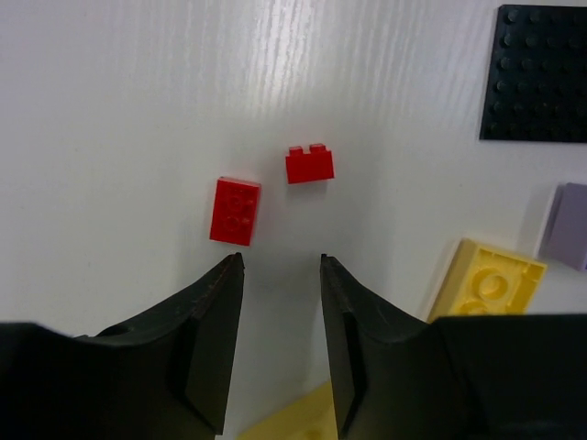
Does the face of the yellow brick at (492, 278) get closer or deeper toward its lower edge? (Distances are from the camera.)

deeper

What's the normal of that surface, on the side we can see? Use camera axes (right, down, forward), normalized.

[-0.02, 0.20, -0.98]

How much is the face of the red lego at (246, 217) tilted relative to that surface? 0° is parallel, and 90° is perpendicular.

1 degree

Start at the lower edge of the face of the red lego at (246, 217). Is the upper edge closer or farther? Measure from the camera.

closer

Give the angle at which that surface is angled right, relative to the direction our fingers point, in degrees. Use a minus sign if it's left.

0

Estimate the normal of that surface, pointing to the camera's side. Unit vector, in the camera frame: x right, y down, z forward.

[-0.01, 0.21, -0.98]

